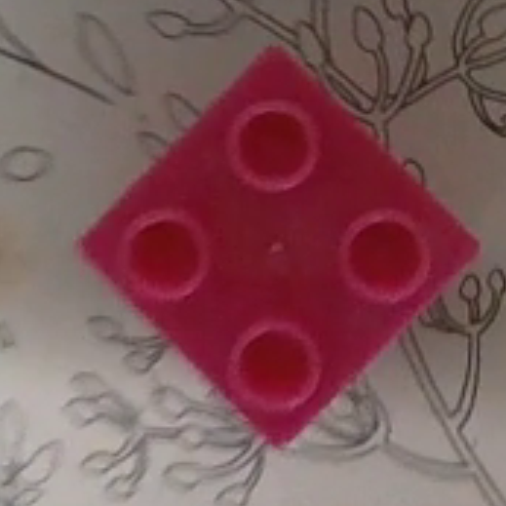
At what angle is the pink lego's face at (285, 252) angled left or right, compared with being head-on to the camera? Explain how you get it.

Normal (right, down, forward): x=-0.03, y=0.08, z=-1.00
Result: 0°

